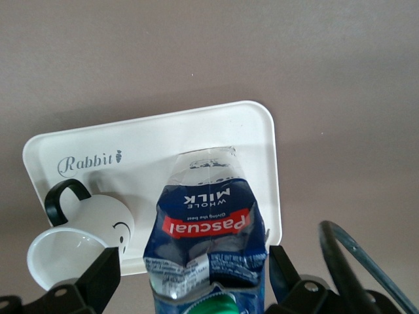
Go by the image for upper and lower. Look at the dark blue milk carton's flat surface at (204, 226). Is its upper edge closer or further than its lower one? further
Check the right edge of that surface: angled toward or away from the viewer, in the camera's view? toward
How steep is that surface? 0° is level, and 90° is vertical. 86 deg
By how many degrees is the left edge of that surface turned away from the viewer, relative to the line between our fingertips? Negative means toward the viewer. 4
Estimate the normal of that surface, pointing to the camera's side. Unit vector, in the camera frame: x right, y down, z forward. x=-0.08, y=-0.92, z=-0.38
